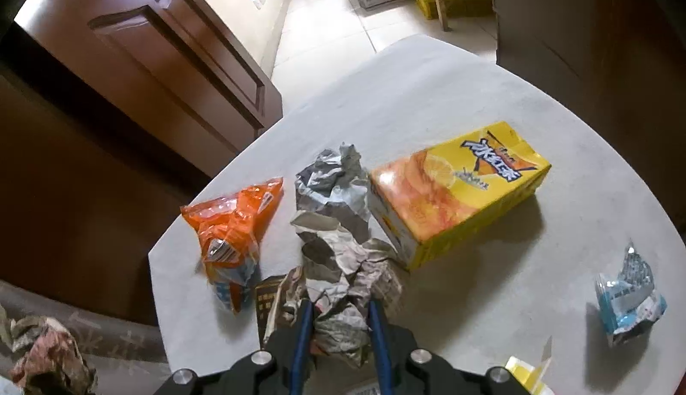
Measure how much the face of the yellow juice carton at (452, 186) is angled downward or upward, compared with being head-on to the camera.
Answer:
upward by 41°
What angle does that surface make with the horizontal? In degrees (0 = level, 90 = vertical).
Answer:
17°
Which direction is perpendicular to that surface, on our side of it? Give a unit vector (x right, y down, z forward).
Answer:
x=-0.08, y=-0.60, z=-0.79
